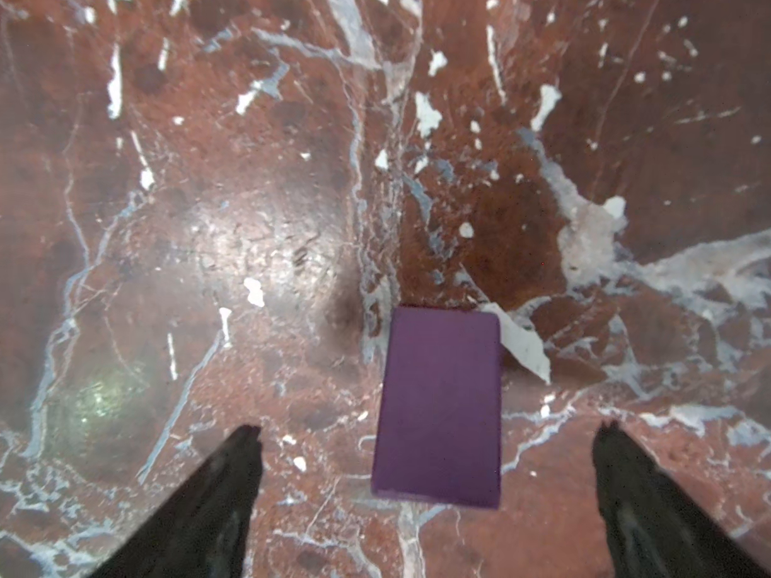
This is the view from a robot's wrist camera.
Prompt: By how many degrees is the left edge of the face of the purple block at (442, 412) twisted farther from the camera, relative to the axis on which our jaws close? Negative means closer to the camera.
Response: 4

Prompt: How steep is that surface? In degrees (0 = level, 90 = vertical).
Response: 49 degrees

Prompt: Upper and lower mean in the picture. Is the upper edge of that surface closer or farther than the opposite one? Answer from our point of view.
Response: Farther

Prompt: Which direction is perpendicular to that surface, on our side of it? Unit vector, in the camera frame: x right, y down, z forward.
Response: (-0.14, -0.40, -0.90)

